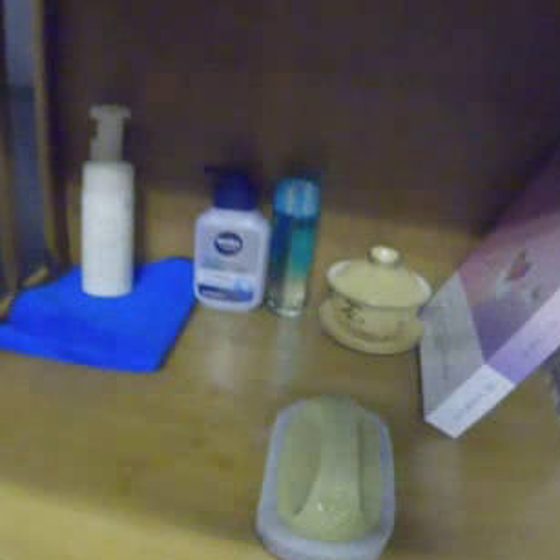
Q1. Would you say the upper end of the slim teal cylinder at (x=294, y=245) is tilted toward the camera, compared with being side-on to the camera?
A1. Yes

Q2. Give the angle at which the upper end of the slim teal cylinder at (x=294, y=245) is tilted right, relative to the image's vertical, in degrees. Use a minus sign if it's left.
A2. 4

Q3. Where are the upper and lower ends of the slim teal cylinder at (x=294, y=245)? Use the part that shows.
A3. (x=297, y=173) and (x=288, y=316)

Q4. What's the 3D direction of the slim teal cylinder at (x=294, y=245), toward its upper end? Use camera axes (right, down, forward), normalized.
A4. x=0.05, y=-0.84, z=-0.54

